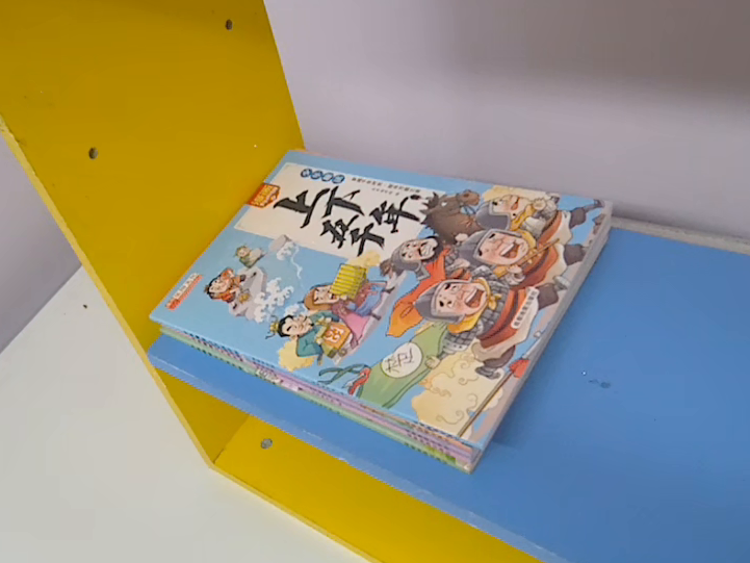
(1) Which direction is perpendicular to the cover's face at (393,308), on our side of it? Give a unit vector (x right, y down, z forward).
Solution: x=-0.17, y=-0.71, z=-0.68
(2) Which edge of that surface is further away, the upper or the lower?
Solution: Upper.
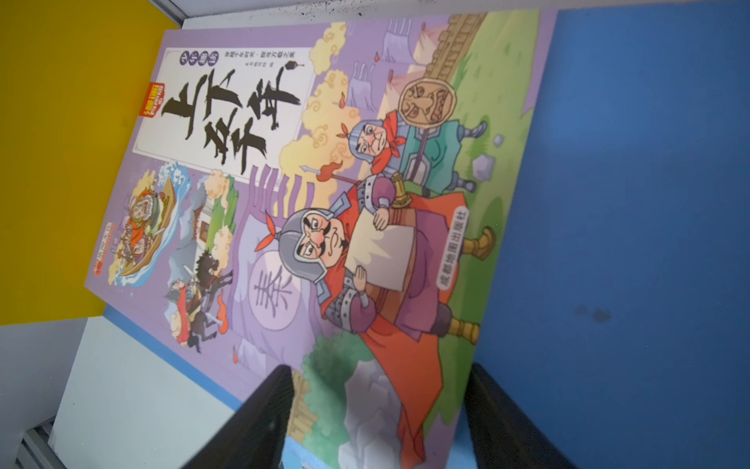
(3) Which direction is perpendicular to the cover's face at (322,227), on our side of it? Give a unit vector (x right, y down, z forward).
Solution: x=-0.35, y=-0.13, z=-0.93
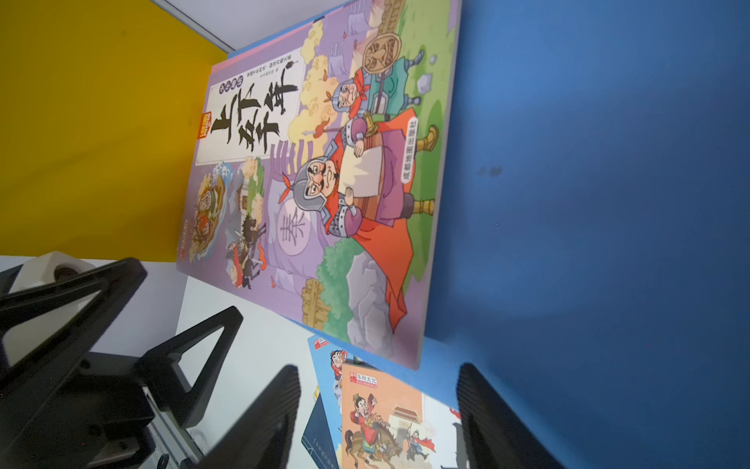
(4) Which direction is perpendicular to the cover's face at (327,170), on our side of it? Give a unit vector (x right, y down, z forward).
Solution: x=-0.56, y=-0.10, z=-0.82
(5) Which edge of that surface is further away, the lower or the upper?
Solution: Upper.
